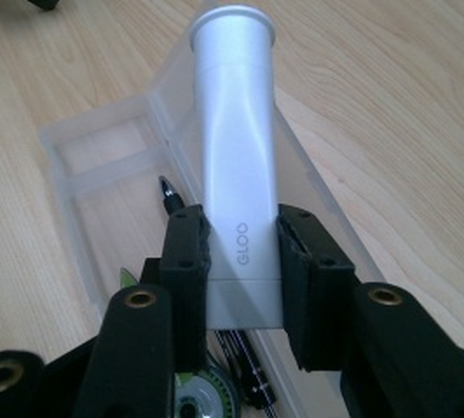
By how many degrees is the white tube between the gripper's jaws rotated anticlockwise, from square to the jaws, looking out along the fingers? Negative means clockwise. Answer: 3
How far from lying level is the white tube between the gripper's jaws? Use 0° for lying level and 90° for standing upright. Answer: 12°
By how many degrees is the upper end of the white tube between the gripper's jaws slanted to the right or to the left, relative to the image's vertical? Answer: 3° to the left
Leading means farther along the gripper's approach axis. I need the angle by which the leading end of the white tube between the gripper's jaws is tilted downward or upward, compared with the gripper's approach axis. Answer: 62° upward
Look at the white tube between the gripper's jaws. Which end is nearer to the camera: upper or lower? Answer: the lower end
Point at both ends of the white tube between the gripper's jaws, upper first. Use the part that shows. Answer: (230,5) and (248,327)
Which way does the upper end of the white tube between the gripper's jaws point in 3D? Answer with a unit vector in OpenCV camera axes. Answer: (-0.05, -0.98, 0.18)
